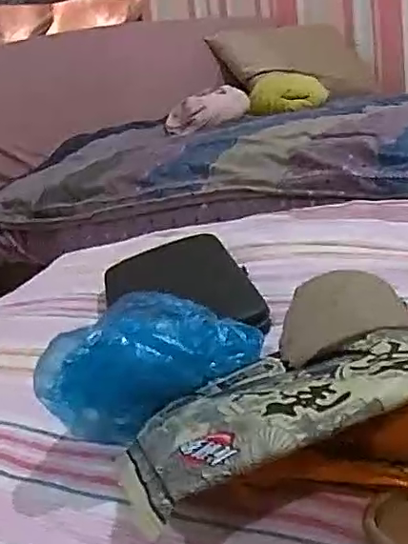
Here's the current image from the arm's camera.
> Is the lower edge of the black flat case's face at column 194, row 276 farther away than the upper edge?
no
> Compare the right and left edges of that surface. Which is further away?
the left edge
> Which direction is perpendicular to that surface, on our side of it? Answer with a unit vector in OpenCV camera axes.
(-0.27, -0.88, -0.39)
